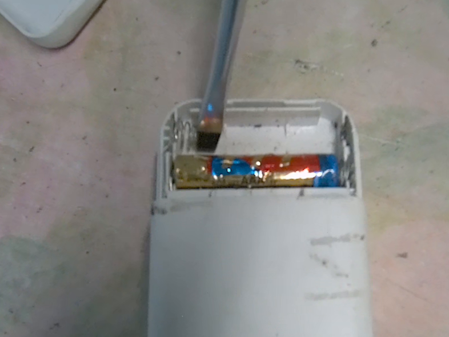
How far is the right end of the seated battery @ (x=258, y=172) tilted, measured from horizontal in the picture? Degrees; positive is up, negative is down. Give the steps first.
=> Ends: right (x=344, y=172); left (x=171, y=172)
Result: 0
